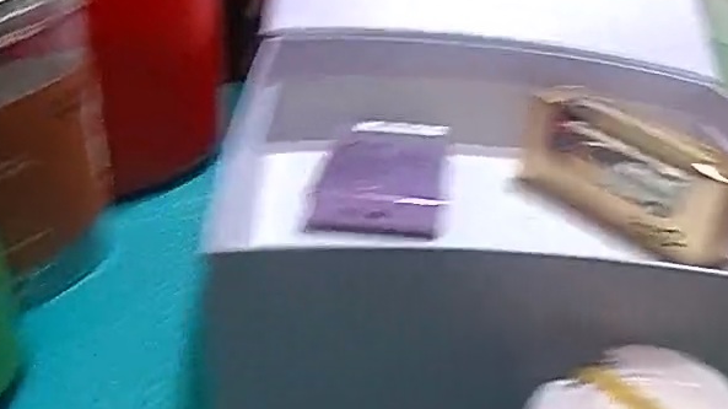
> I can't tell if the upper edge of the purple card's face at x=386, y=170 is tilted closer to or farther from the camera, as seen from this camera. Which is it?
farther
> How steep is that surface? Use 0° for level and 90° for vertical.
2°
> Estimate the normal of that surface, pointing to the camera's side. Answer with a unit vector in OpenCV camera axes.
x=0.06, y=-0.90, z=-0.44
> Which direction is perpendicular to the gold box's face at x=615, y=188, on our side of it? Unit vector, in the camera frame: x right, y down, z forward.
x=-0.78, y=0.21, z=-0.59
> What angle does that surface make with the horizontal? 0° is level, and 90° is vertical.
90°
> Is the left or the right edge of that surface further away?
left
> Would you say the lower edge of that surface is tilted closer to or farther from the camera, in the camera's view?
farther
